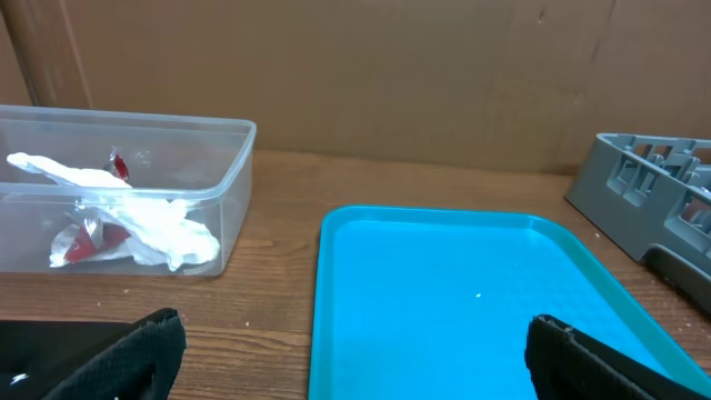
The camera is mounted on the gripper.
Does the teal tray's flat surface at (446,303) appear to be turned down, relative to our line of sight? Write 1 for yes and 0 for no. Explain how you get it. Normal (right, down, forward): x=0.08, y=-0.86, z=-0.50
Result: 0
